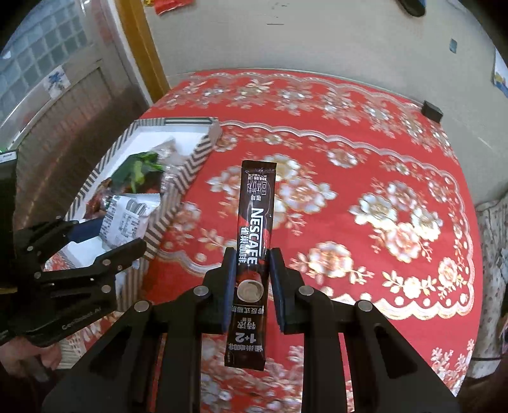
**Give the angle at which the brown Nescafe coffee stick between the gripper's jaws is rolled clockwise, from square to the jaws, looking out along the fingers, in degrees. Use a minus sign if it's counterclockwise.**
4

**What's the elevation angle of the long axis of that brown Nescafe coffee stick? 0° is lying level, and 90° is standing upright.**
9 deg

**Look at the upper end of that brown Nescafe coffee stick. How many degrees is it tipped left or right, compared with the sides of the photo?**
3 deg right

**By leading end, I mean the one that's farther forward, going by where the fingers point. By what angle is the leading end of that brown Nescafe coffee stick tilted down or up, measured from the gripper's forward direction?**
54 deg up

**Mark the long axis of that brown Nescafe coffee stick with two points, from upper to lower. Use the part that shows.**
<257, 160> and <246, 369>

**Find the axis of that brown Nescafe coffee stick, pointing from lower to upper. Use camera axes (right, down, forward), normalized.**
x=0.05, y=-0.93, z=0.36

